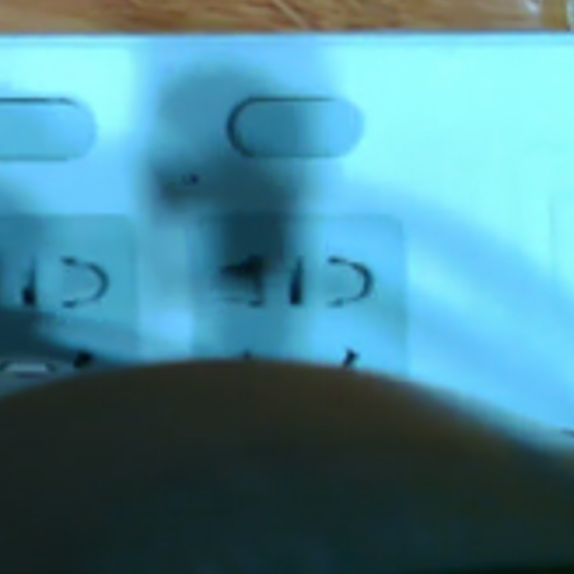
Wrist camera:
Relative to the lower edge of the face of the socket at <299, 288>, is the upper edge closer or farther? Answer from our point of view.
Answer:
Closer
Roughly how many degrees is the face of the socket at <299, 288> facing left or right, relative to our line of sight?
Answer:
26° right
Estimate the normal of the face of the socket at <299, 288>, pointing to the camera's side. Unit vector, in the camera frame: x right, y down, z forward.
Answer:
(0.43, 0.16, -0.89)
